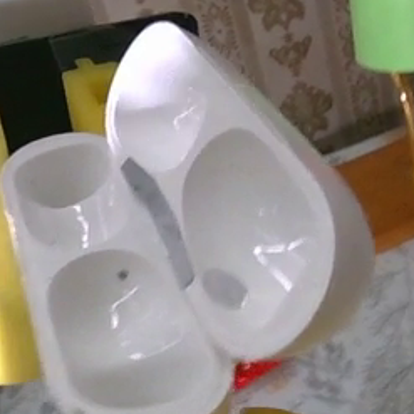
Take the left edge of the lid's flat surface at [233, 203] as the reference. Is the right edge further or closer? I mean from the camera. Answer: Closer.
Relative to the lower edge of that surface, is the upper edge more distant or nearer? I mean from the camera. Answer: More distant.
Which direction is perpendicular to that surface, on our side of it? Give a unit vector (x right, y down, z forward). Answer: x=-0.69, y=-0.22, z=-0.69
